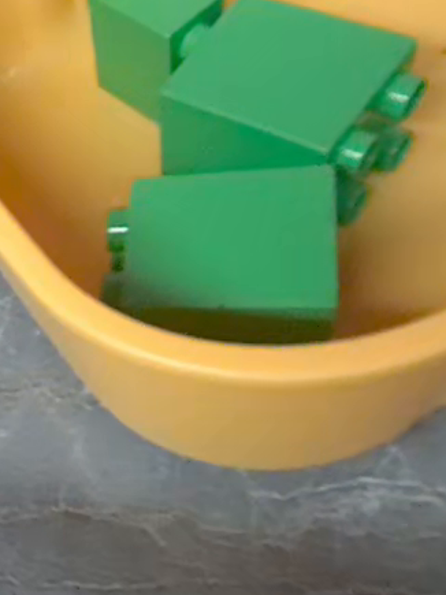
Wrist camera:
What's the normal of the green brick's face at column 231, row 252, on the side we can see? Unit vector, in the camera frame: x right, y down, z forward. [0.00, -0.50, -0.87]
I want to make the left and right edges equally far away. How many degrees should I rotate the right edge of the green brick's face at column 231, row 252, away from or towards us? 0 deg.
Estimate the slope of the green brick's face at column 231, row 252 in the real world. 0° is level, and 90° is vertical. 3 deg.
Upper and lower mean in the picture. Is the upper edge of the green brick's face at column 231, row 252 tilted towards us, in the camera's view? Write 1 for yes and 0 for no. 0
